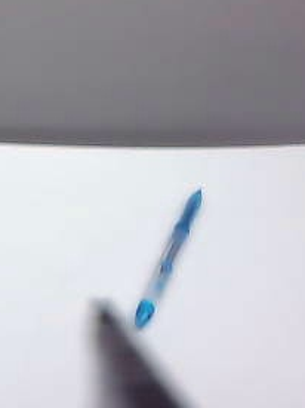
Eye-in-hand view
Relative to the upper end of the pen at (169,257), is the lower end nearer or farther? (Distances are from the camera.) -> nearer
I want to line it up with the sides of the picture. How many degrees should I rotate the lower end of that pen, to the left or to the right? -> turn it 24° right
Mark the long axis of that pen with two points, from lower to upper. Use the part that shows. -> (137,327) and (199,189)
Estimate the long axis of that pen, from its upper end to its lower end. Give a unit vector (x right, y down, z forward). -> (-0.32, 0.58, -0.75)
